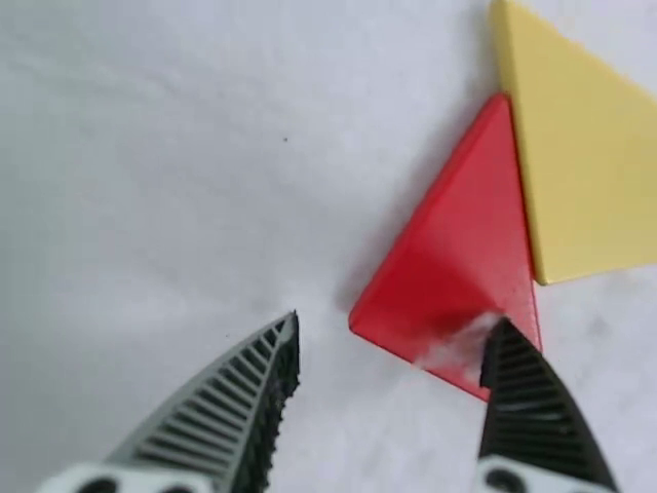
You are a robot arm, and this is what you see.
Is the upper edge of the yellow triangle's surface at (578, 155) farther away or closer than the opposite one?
Closer.
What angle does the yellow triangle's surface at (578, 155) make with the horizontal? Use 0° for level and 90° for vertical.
1 deg.
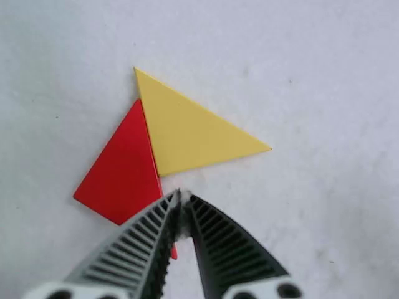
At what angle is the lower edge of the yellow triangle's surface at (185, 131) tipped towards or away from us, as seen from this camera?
Towards by 6 deg.
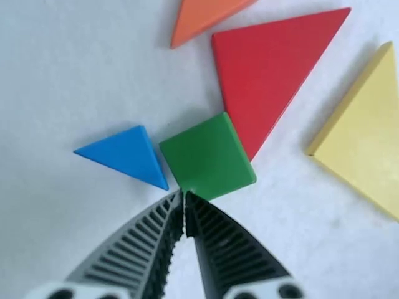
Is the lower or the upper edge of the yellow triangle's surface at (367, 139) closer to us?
Upper.
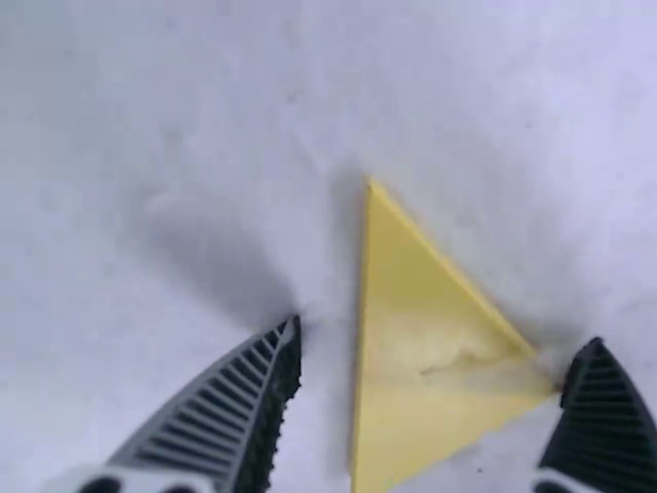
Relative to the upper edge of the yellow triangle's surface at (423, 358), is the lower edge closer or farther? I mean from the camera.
Farther.
